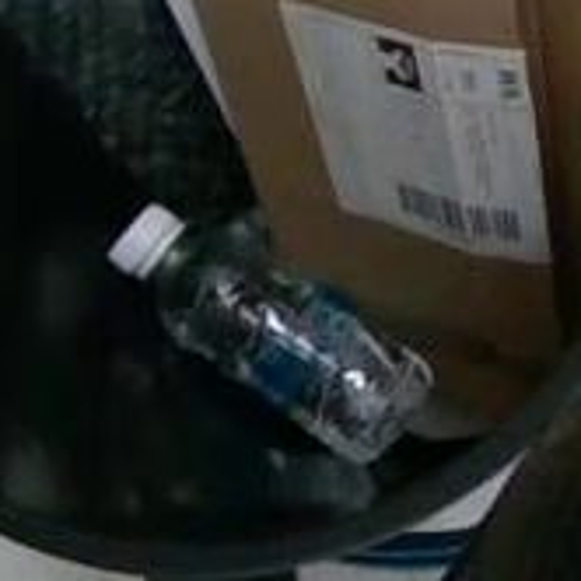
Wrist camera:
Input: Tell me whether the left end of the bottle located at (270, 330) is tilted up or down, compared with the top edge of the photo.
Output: Up
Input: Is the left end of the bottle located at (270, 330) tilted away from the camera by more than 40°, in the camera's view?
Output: No
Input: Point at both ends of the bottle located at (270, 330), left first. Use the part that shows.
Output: (131, 223) and (402, 431)
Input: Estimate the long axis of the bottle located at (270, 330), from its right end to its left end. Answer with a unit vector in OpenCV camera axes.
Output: [-0.70, -0.56, 0.44]
